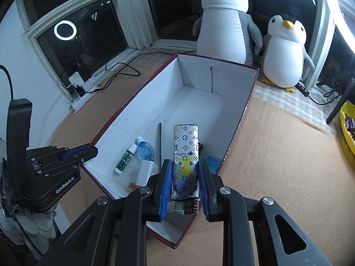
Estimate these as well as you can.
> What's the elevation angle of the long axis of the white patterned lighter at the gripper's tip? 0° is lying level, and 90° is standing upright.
13°
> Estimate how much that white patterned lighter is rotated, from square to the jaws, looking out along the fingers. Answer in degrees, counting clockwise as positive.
1
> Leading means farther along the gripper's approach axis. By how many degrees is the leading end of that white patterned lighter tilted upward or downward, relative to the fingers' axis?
54° upward
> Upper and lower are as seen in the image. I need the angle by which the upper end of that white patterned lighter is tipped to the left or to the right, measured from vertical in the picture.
1° to the right
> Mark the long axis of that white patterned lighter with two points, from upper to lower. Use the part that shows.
187,124 and 185,214
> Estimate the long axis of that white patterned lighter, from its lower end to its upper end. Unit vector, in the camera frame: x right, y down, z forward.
x=0.04, y=-0.94, z=0.33
